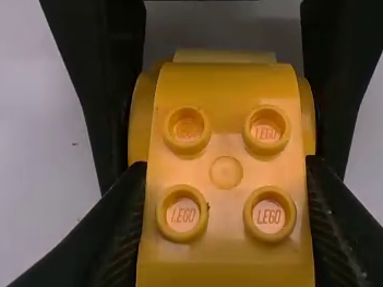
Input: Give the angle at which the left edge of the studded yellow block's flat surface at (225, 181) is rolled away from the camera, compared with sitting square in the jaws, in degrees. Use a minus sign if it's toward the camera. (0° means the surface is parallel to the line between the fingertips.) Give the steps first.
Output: Normal (right, down, forward): (-0.10, -0.30, -0.95)
Line between the fingertips: (1.00, 0.00, -0.08)
Result: 1
